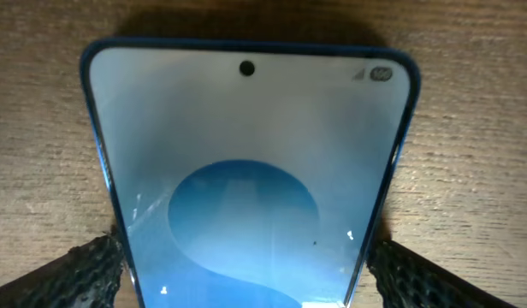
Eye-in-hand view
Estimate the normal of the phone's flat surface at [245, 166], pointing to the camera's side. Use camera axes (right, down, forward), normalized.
[0.02, 0.45, -0.89]
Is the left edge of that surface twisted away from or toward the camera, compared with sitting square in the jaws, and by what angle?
0°
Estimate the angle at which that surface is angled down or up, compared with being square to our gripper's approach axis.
down by 1°
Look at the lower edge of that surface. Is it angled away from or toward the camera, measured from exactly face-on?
away
